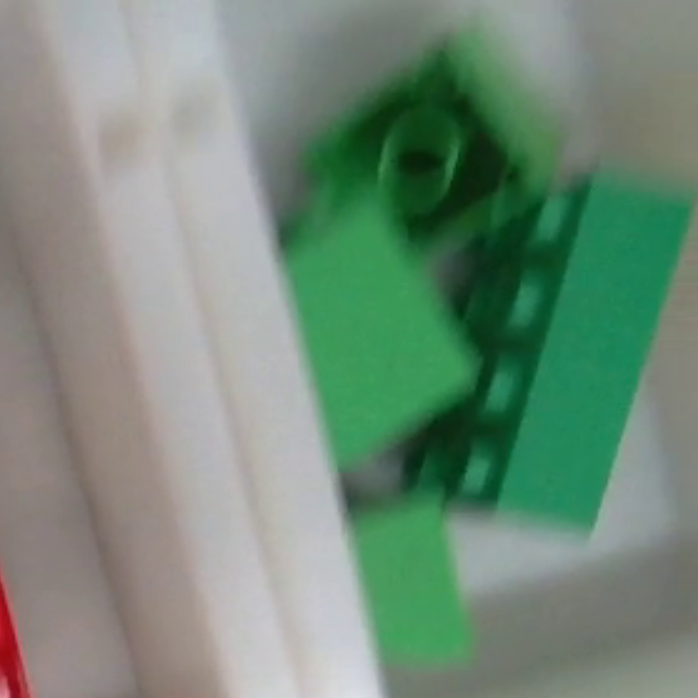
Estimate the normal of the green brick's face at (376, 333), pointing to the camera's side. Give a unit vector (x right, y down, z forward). x=0.37, y=-0.05, z=-0.93
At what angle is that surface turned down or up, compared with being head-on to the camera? Up by 4°.
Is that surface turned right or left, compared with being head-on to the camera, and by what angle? Right by 23°.
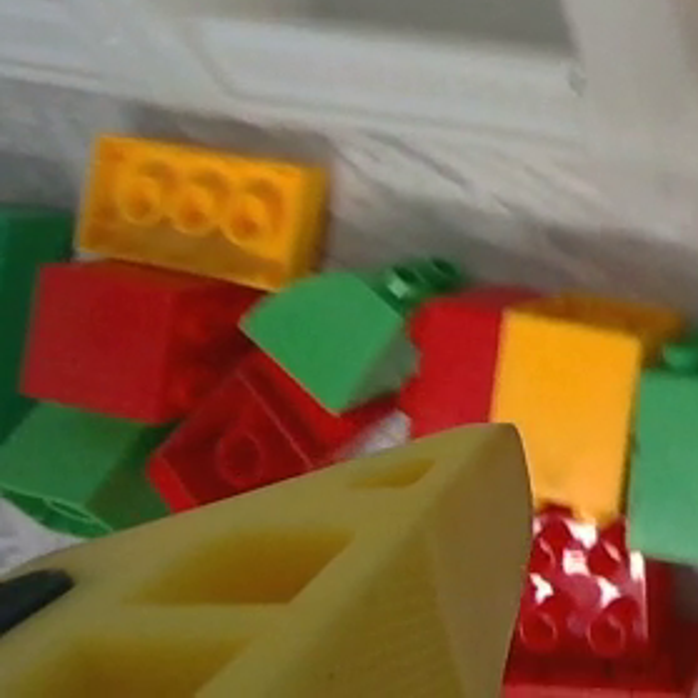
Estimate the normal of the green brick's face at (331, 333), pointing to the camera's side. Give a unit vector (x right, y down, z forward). x=-0.58, y=0.16, z=-0.80
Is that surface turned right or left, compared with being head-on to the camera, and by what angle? Left by 36°.
